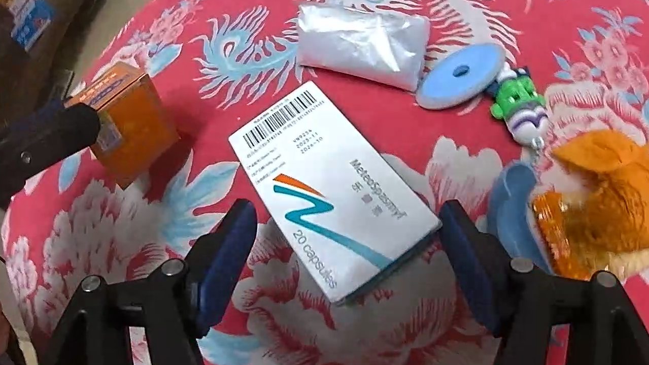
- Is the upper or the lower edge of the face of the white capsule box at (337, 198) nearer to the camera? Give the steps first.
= Normal (right, down, forward): [-0.24, -0.35, -0.91]
Result: Lower.
